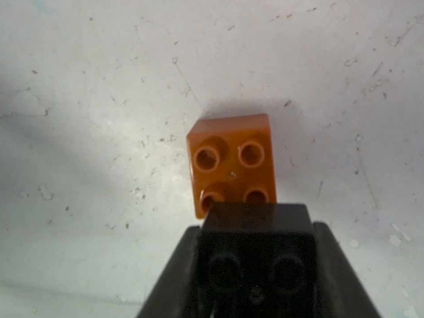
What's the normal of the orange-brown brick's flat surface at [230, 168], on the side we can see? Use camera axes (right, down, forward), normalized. (-0.11, 0.16, -0.98)
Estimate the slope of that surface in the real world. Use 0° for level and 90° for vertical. 12°.
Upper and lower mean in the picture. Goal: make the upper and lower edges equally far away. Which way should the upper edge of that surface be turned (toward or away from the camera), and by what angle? Turn it away from the camera by 11°.
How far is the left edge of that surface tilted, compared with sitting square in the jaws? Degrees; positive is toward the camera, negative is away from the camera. 1
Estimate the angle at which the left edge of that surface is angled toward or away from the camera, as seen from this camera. Away by 3°.
